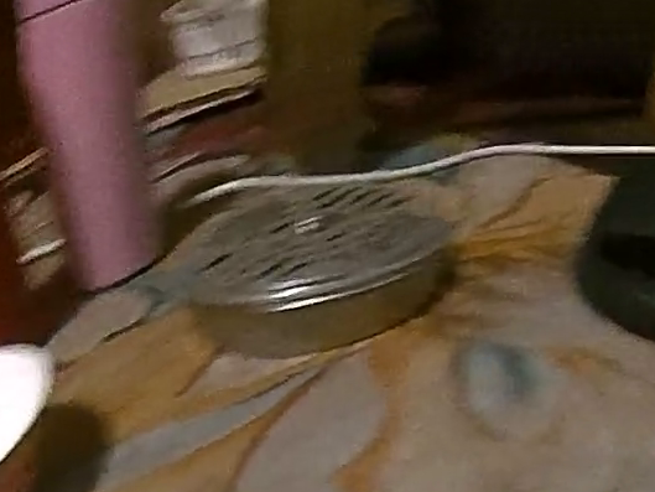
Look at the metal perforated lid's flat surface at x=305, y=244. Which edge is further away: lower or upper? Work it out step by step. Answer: Normal (right, down, forward): x=-0.10, y=-0.90, z=-0.43
Result: the upper edge
